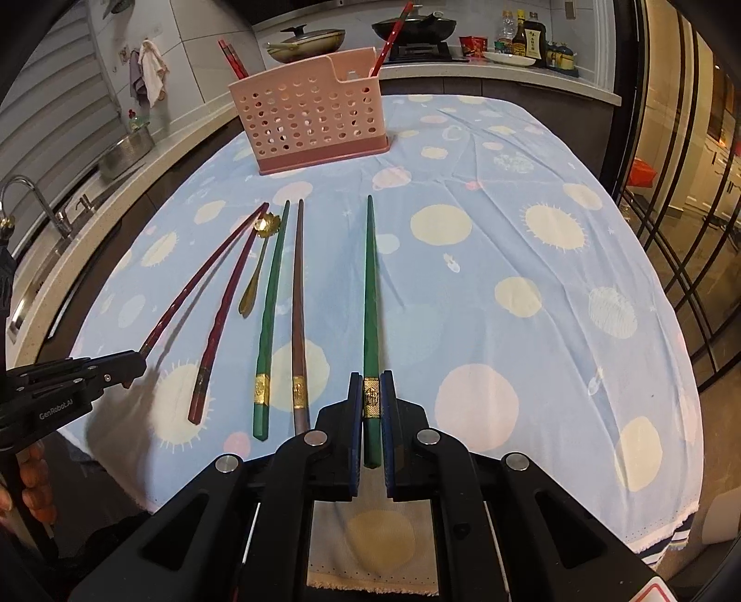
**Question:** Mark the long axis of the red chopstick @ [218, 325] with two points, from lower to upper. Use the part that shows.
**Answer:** [193, 423] and [255, 229]

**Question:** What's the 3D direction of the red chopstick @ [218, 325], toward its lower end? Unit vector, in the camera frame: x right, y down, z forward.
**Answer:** x=0.00, y=0.79, z=-0.62

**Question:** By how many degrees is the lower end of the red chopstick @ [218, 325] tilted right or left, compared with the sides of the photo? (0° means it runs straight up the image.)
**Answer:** 18° left

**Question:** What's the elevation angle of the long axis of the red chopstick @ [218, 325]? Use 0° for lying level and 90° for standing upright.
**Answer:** 0°

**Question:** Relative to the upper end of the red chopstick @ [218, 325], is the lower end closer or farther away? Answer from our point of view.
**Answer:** Closer

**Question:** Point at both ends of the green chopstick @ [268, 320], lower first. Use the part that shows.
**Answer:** [261, 440] and [288, 201]

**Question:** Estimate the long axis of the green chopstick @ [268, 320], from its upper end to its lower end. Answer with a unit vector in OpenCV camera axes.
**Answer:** x=0.12, y=0.76, z=-0.64

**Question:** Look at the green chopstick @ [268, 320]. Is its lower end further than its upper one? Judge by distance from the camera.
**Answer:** Nope

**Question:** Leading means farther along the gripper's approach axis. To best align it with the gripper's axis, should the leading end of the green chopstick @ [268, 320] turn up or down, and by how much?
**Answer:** Turn it 37° down

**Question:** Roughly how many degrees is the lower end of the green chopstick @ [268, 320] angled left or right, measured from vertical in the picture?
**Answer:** 6° left

